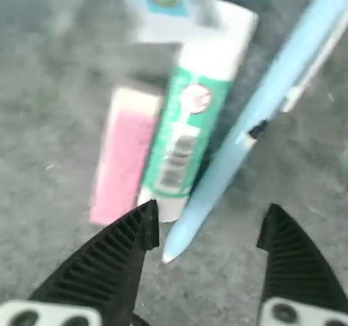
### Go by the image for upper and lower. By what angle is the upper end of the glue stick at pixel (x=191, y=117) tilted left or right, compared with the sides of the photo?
21 deg right

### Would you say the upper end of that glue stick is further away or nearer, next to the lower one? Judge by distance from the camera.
Nearer

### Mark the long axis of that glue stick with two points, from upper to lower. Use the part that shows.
(x=234, y=3) and (x=152, y=218)

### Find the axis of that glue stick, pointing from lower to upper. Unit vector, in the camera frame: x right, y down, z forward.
x=0.33, y=-0.87, z=-0.37

